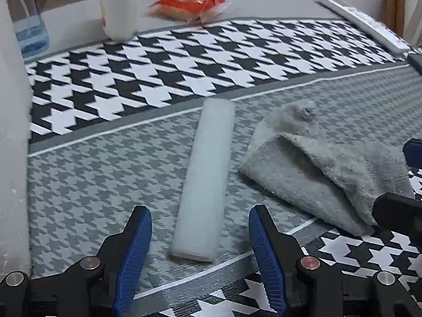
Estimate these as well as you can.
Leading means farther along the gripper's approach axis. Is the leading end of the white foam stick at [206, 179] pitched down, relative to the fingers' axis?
Nope.
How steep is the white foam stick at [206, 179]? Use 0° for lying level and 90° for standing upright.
1 deg.
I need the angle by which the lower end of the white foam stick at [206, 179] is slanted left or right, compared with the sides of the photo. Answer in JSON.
{"direction": "left", "degrees": 10}
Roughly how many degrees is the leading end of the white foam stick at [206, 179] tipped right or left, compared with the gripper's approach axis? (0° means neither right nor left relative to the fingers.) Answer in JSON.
{"direction": "right", "degrees": 11}
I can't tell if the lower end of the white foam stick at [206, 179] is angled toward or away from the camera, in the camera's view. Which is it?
Toward.
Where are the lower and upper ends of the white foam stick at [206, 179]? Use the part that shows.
[191, 260] and [219, 98]
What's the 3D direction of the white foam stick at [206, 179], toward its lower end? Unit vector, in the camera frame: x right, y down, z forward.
[-0.13, 0.79, -0.59]
